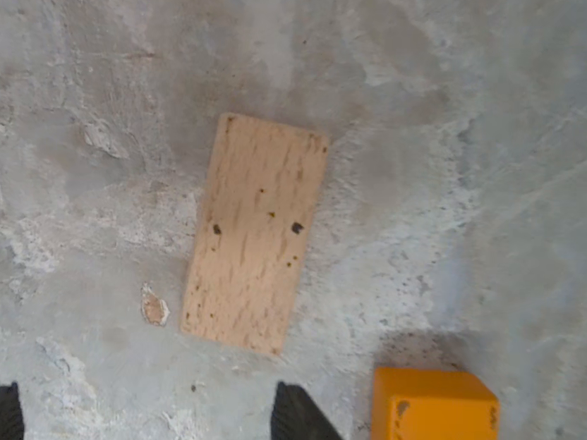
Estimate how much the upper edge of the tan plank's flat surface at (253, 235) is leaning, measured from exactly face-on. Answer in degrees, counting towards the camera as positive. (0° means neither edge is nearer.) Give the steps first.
Normal (right, down, forward): x=0.19, y=0.23, z=-0.96
Result: 15
